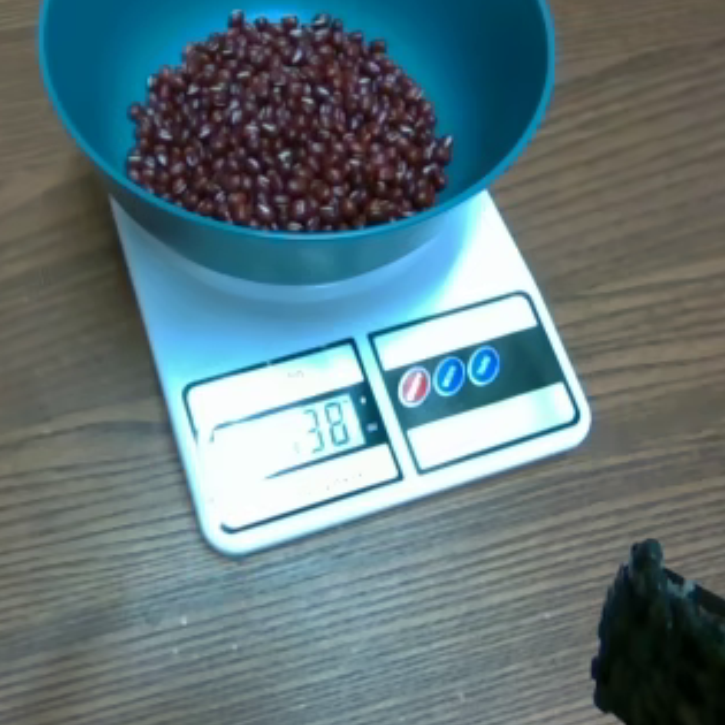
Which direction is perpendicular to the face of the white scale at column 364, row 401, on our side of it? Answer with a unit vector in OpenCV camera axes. (0.19, -0.28, -0.94)
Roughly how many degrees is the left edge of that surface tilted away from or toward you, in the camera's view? Toward me by 12°.
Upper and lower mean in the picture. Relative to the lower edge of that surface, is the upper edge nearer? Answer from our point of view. No.
